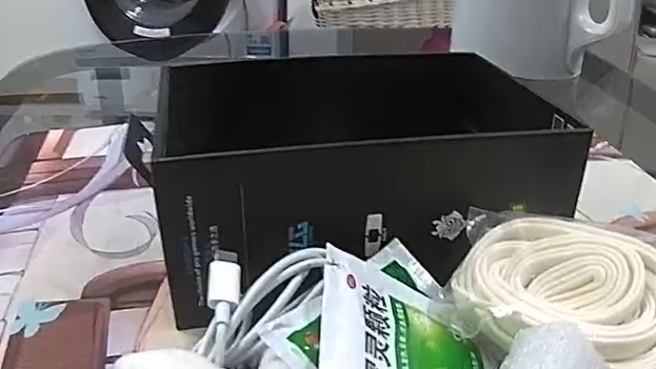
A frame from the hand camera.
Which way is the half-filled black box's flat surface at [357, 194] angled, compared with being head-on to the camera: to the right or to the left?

To the right

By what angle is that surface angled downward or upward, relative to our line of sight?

Downward by 28°

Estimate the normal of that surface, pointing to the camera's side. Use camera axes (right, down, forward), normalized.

[0.24, 0.44, -0.87]

